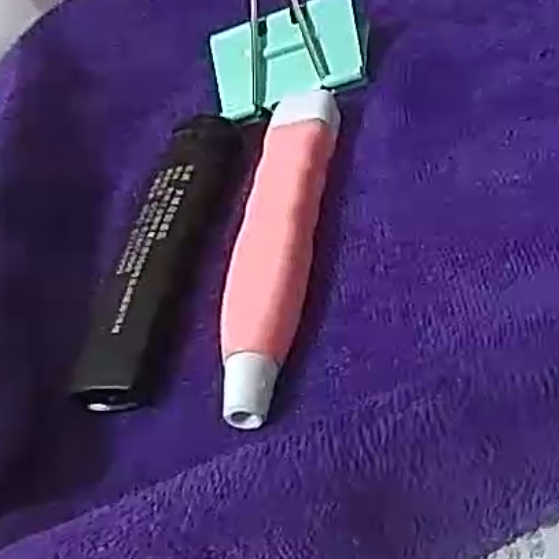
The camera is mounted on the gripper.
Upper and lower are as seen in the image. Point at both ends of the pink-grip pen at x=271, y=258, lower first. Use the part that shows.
x=240, y=430 and x=317, y=90
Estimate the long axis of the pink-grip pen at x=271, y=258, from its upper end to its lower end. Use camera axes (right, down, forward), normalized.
x=-0.15, y=0.79, z=-0.59
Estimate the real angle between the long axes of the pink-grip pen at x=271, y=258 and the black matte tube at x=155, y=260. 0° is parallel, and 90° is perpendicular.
7 degrees
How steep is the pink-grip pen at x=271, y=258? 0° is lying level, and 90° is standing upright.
0 degrees
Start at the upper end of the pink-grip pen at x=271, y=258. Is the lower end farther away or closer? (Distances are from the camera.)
closer
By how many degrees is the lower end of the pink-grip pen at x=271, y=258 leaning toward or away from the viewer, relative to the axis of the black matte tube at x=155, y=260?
1 degree toward
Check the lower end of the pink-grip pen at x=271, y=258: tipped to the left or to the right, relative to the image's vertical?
left
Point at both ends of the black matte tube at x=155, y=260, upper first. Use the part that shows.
x=226, y=114 and x=98, y=413
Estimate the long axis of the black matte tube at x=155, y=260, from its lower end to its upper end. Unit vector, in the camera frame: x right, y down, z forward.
x=0.26, y=-0.78, z=0.57
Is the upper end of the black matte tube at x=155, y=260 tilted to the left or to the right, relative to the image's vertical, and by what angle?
23 degrees right
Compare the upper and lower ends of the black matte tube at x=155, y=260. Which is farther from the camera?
upper
